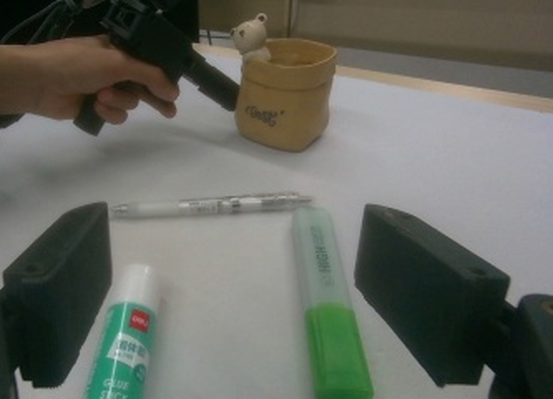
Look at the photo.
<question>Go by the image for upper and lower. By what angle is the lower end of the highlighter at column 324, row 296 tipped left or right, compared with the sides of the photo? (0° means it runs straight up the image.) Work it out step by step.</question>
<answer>Ends: lower column 343, row 398; upper column 307, row 207
Result: 10° right</answer>
